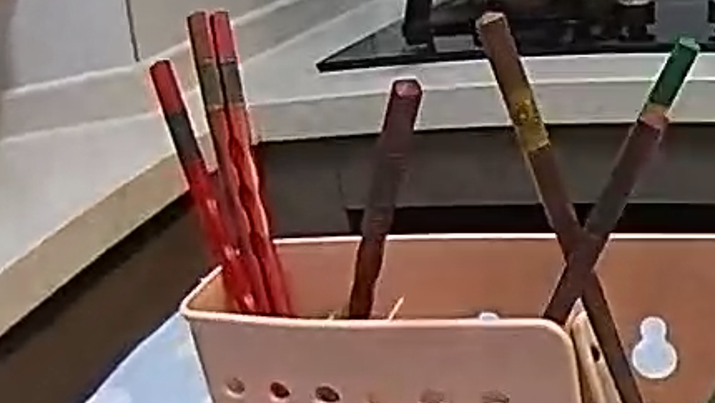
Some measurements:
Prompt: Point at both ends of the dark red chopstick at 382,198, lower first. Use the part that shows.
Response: 357,319 and 411,78

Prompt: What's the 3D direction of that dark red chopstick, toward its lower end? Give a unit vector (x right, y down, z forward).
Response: (-0.13, 0.73, 0.67)

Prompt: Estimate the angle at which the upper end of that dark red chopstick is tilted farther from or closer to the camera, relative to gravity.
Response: Closer to the camera by 25°

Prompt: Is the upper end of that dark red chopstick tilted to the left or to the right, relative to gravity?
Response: To the right

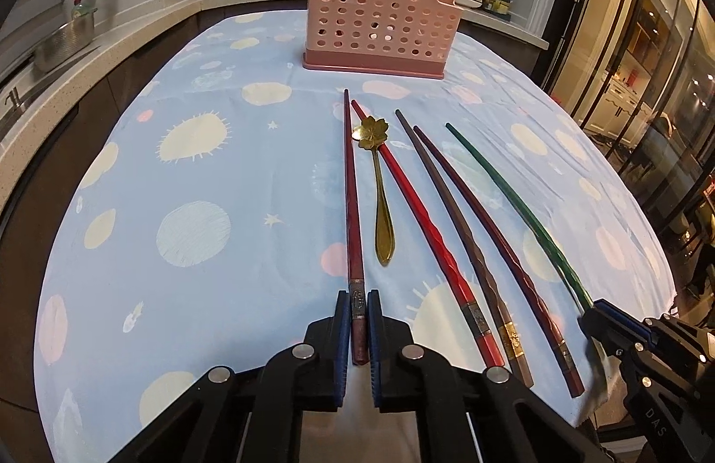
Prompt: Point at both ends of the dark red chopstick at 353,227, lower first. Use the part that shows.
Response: 361,364 and 345,89

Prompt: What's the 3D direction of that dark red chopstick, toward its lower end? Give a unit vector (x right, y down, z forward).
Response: (0.06, 0.82, -0.58)

